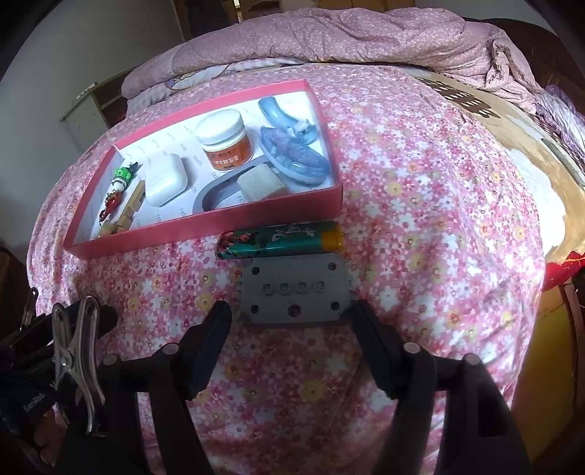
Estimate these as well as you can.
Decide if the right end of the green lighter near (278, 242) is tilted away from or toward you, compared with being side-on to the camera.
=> Toward
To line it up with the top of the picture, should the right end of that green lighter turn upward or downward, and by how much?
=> Turn it 6° down
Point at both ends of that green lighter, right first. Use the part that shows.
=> (341, 235) and (215, 248)
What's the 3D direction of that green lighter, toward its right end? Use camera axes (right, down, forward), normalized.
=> [0.99, -0.10, -0.09]
